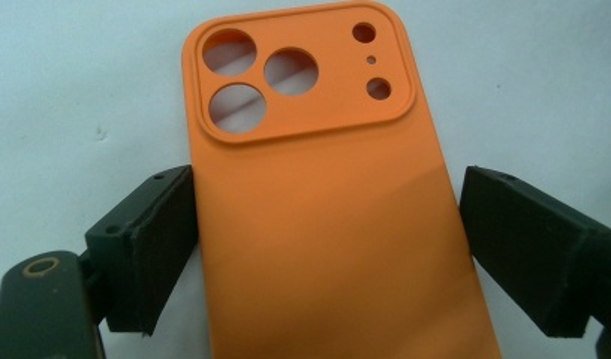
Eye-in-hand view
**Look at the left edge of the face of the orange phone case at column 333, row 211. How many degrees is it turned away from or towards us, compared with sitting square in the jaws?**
Towards by 2°.

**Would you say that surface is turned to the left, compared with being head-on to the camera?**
No.

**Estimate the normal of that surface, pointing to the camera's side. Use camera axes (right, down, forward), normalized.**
[0.07, -0.20, -0.98]

